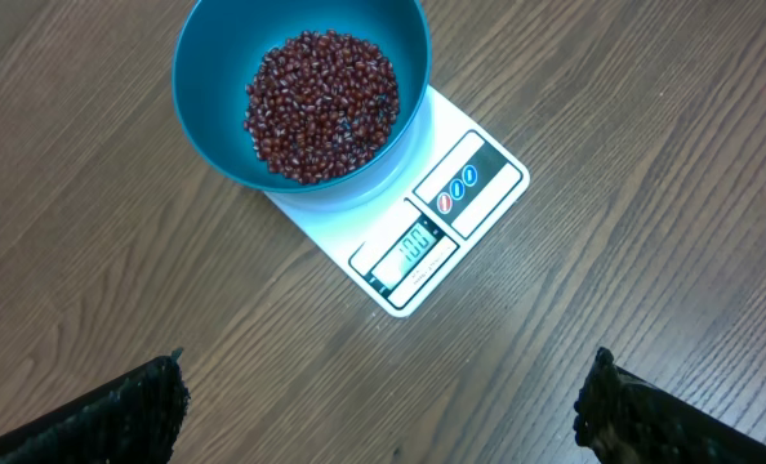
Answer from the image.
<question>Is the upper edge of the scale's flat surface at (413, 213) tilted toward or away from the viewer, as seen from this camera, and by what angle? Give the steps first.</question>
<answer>Normal (right, down, forward): [-0.07, -0.08, -0.99]
Result: Away by 7°.</answer>
